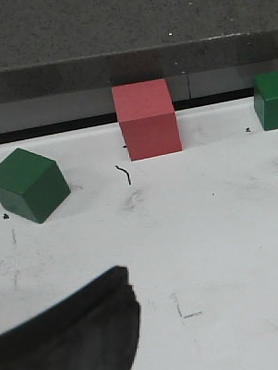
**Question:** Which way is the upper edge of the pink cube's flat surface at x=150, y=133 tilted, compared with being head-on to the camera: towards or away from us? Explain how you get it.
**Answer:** Normal (right, down, forward): [0.14, 0.73, -0.66]
Result: Towards.

